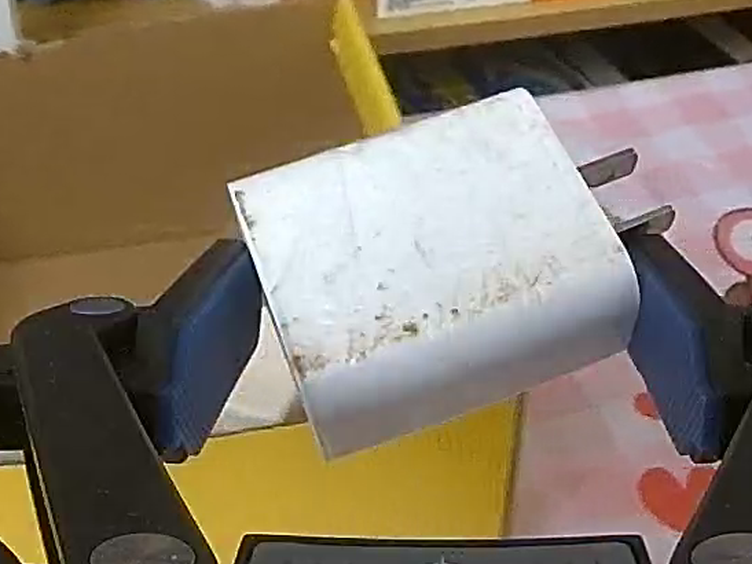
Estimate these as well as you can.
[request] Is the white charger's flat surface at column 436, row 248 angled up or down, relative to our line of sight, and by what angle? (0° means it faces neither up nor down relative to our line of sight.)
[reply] 32° up.
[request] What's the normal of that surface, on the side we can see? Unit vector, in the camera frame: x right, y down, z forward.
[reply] x=-0.09, y=-0.51, z=-0.86
